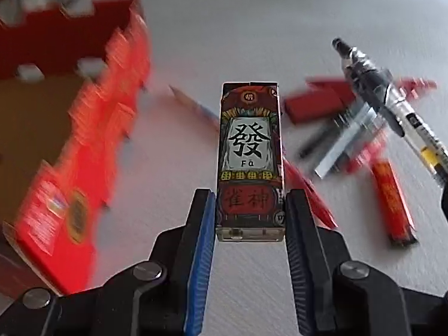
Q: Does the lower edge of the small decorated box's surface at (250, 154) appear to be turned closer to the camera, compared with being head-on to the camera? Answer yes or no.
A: yes
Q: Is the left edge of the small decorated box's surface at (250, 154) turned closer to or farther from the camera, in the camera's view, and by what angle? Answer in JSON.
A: {"direction": "farther", "degrees": 2}
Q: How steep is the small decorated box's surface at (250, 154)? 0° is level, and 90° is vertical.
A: 14 degrees
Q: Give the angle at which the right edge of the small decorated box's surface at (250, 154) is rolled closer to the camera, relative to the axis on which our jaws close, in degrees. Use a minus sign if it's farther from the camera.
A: 3
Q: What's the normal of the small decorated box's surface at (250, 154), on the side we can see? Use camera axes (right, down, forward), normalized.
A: [-0.10, -0.48, -0.87]
